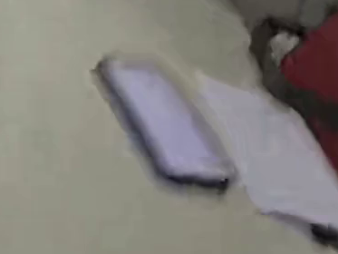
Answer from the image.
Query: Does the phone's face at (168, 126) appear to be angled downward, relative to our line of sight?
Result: No.
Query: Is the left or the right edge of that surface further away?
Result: The right edge.
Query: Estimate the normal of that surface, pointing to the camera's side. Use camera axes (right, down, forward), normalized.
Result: [0.47, -0.77, -0.42]
